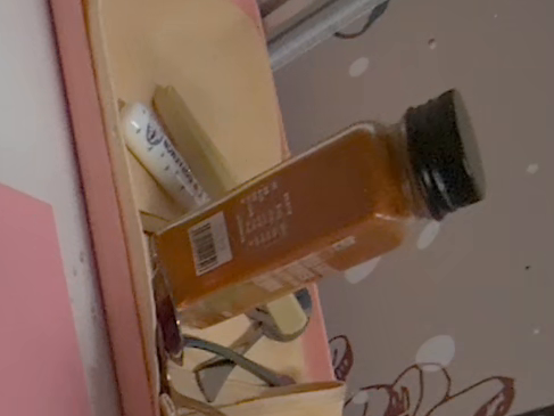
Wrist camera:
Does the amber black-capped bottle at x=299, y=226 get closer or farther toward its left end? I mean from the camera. farther
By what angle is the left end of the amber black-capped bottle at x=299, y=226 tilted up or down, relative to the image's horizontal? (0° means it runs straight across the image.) down by 25°
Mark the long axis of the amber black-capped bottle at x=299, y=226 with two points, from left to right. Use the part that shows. x=158, y=292 and x=476, y=143
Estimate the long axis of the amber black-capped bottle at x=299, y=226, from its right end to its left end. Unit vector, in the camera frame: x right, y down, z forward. x=-0.91, y=0.36, z=0.18
